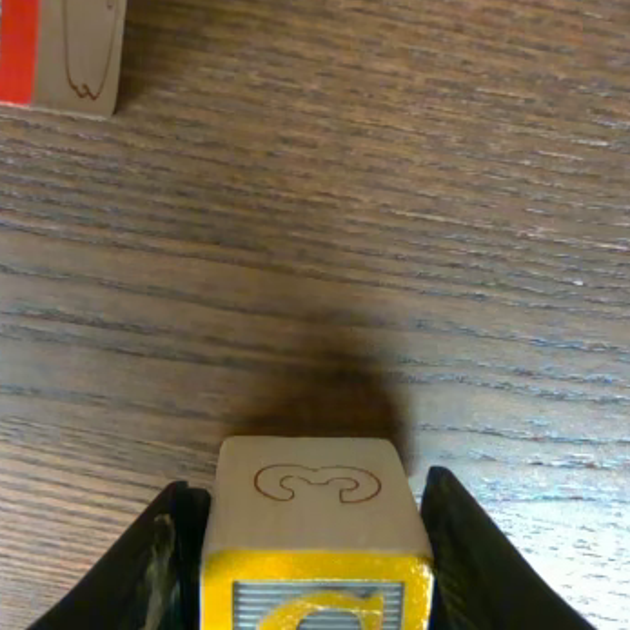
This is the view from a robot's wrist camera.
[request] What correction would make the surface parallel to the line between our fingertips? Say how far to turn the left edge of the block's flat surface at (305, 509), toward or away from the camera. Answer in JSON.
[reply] {"turn": "none", "degrees": 0}
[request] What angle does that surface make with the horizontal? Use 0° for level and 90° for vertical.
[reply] 87°.
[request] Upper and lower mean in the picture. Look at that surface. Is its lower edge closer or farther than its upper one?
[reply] Closer.
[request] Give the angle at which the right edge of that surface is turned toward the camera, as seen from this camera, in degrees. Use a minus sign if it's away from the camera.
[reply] -2
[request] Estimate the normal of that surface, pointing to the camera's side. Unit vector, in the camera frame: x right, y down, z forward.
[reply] x=0.02, y=-0.95, z=-0.31
